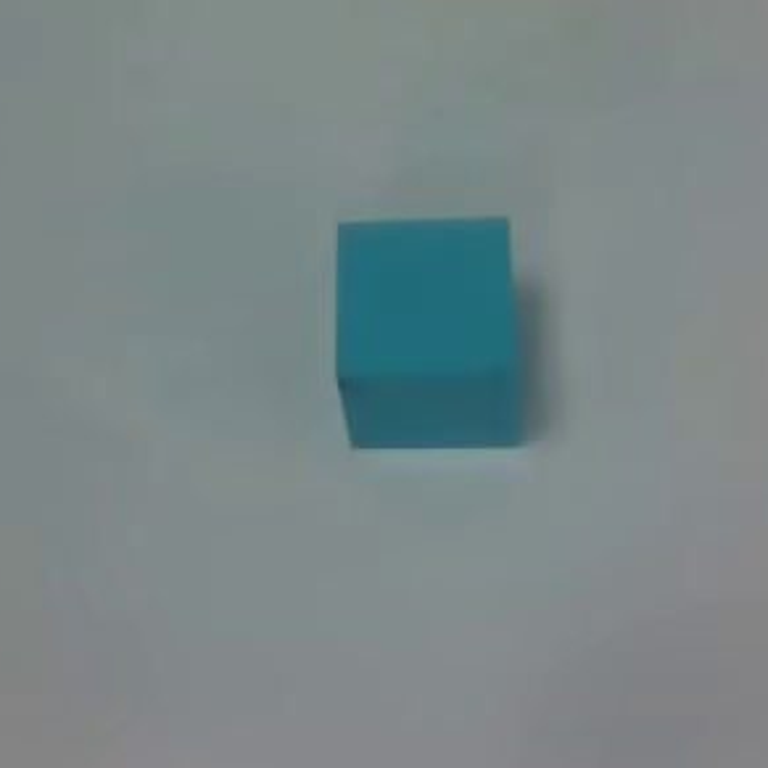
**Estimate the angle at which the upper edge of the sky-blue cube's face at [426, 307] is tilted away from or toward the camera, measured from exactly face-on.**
28° away

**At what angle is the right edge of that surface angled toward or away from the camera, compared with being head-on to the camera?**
1° toward

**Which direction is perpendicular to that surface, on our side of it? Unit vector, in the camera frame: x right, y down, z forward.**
[-0.03, -0.42, -0.91]

